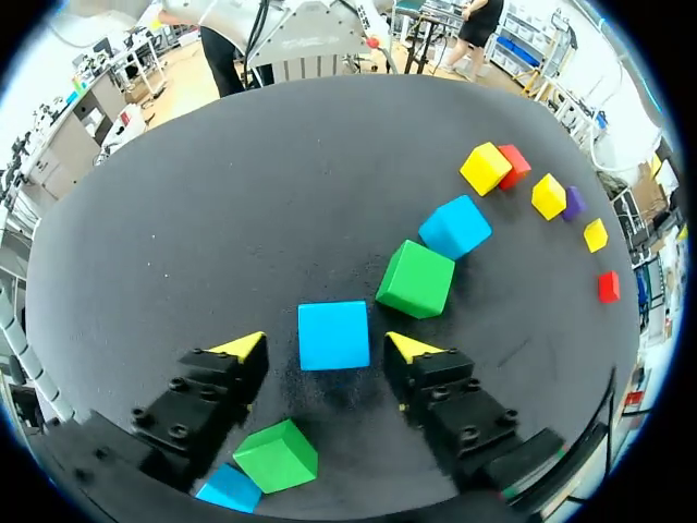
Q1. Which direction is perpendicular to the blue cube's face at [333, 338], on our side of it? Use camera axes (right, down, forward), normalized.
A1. x=0.04, y=-0.28, z=-0.96

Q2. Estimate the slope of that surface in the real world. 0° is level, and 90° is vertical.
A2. 4 degrees

